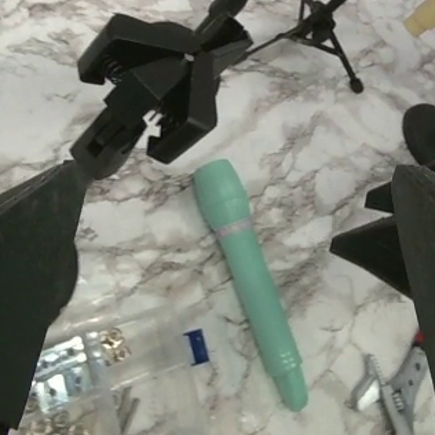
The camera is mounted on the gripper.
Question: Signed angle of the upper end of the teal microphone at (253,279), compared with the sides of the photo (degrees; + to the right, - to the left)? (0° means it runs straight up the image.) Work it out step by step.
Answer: Ends: upper (210,163); lower (301,409)
Result: -20

